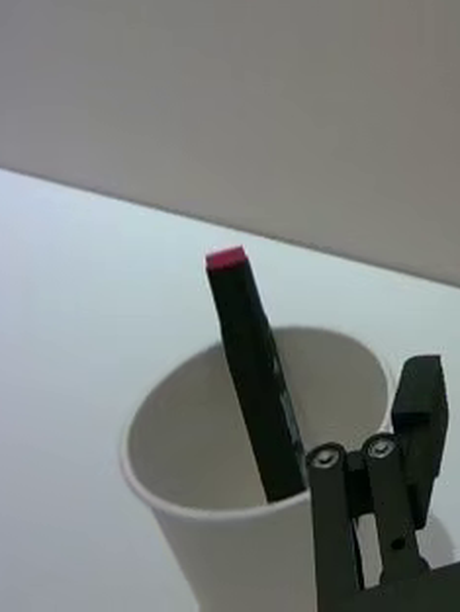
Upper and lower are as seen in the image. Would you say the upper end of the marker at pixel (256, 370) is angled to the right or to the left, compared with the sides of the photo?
to the left
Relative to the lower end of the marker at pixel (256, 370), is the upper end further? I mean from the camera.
no
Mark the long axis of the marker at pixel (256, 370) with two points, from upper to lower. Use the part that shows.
(224, 250) and (290, 496)
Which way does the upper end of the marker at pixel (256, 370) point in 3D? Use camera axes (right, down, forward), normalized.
[-0.27, -0.96, -0.12]
